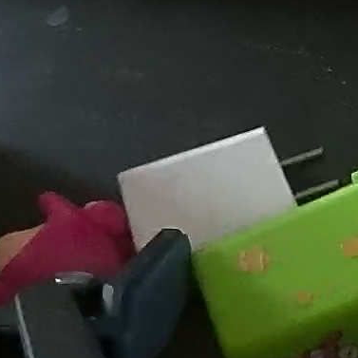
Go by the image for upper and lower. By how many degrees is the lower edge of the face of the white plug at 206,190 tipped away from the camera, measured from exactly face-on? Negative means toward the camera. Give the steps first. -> Normal (right, down, forward): (-0.19, -0.56, -0.81)
Result: -34
